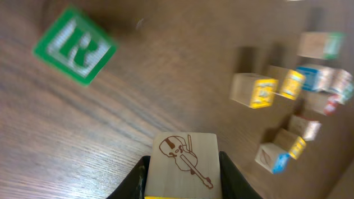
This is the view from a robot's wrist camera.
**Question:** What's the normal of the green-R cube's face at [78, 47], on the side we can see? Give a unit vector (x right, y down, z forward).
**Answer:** [0.48, 0.33, -0.81]

